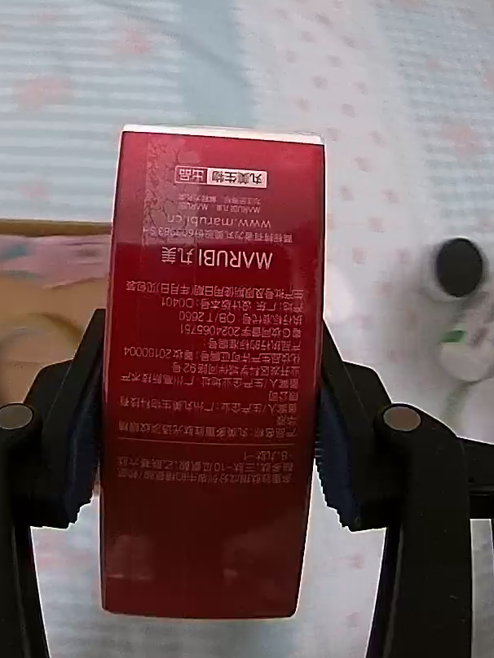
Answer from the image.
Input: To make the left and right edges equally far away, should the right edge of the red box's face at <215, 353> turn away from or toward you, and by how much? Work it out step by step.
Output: Normal (right, down, forward): (0.17, 0.09, -0.98)
Result: turn it toward me by 6°
